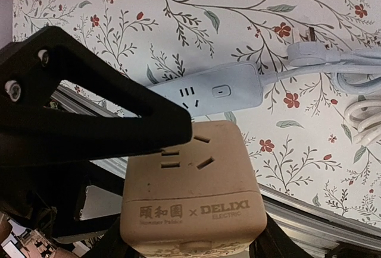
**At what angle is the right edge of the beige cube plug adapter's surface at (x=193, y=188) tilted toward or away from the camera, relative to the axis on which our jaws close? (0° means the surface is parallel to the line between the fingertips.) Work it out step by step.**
Normal (right, down, forward): x=-0.04, y=-0.69, z=-0.72
Line between the fingertips: x=1.00, y=-0.02, z=-0.01
Result: 1° toward

